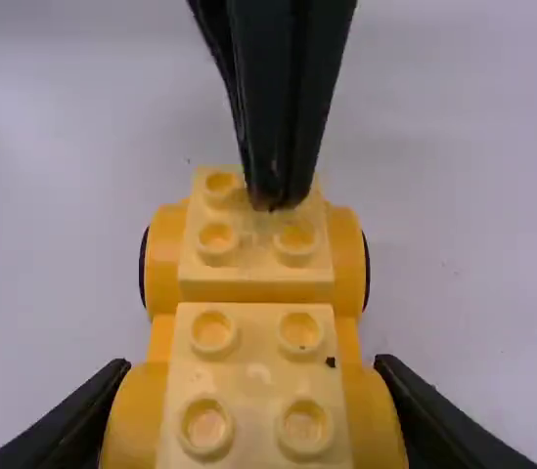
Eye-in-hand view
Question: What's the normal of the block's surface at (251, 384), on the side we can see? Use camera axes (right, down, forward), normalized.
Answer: (0.04, -0.60, -0.80)

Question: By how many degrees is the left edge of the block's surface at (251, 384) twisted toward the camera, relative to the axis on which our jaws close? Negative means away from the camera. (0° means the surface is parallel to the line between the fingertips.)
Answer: 1

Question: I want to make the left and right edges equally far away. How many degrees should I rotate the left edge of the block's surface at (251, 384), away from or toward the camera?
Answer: 0°

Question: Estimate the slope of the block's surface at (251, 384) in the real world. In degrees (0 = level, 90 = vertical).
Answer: 1°

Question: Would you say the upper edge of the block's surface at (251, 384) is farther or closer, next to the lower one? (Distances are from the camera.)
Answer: farther

